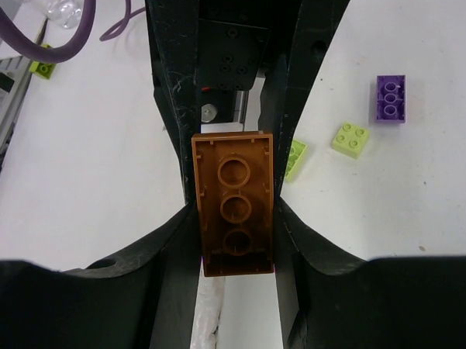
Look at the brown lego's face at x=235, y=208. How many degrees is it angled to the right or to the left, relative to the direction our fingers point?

3 degrees right

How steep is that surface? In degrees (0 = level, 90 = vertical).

41 degrees

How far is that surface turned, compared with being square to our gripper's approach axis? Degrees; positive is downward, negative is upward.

-36

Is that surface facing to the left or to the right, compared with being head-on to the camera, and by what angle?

1 degree left

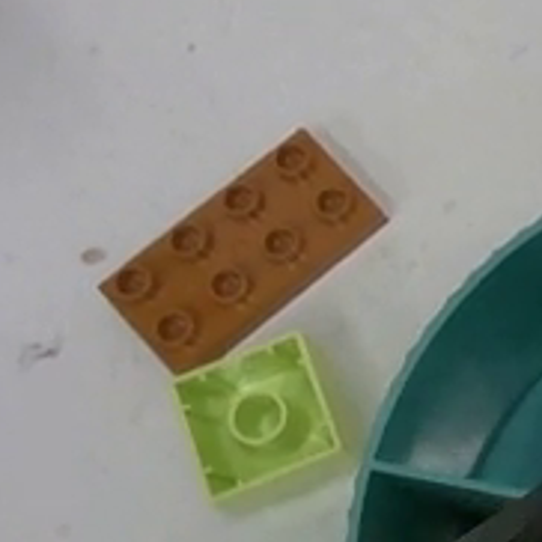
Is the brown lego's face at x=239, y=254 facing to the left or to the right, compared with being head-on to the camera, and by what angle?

21 degrees left

